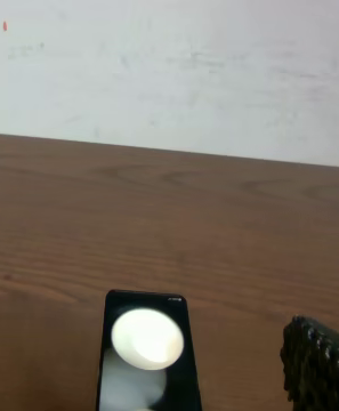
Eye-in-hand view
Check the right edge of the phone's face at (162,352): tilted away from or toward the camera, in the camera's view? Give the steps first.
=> Normal (right, down, forward): (0.16, -0.83, -0.53)
Result: Away from the camera
